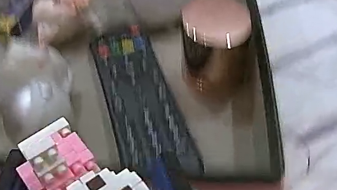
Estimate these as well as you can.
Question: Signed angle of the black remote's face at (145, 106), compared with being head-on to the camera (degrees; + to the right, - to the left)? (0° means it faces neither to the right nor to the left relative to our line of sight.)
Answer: -4

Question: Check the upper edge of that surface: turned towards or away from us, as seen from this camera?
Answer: away from us

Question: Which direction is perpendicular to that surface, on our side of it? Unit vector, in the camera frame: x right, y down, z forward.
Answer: [-0.01, -0.67, -0.74]

